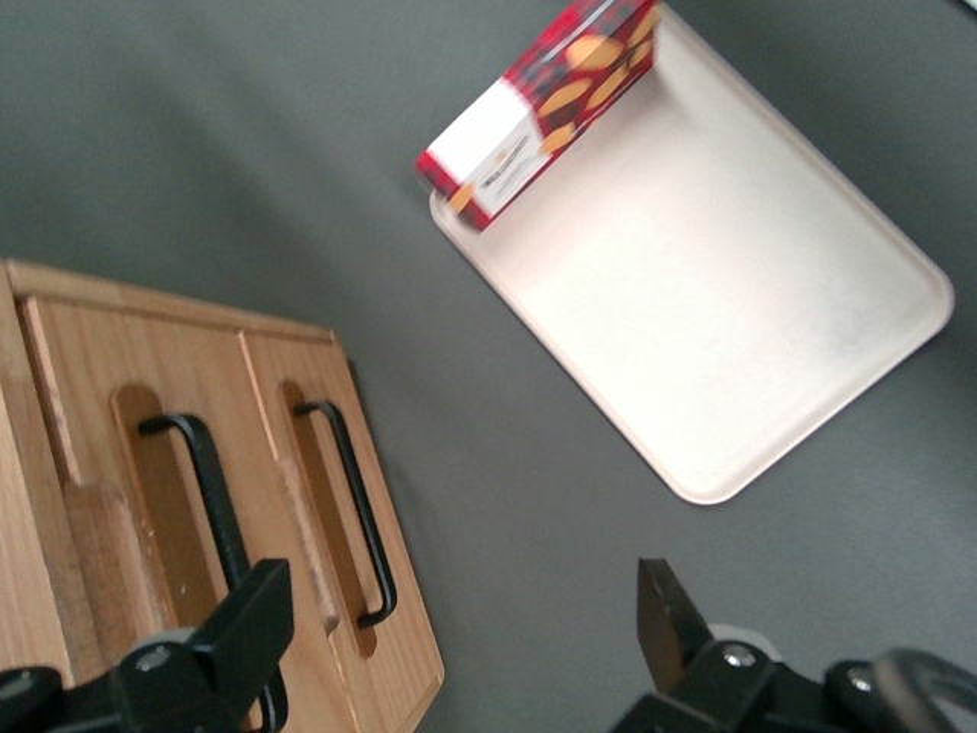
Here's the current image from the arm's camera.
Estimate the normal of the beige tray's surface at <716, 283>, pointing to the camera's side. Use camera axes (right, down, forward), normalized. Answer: [-0.23, -0.01, -0.97]
